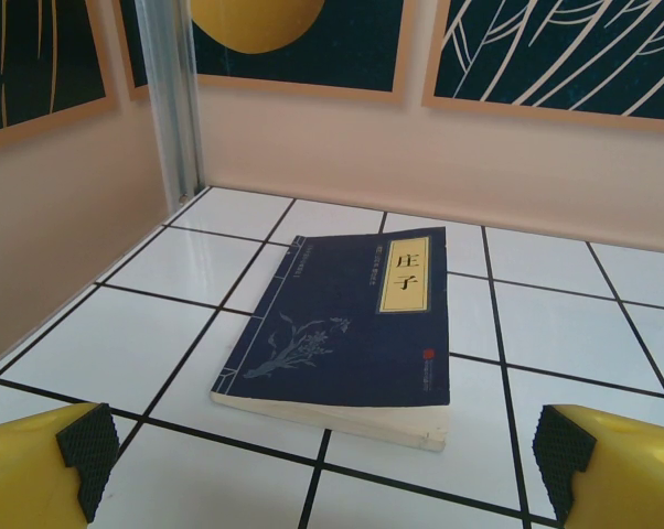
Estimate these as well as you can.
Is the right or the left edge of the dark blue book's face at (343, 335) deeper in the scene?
left
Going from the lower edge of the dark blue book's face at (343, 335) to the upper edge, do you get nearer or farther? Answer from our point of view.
farther
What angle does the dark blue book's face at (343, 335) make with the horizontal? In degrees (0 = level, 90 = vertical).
13°
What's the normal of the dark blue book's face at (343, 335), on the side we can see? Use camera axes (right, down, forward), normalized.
x=-0.16, y=-0.84, z=-0.51
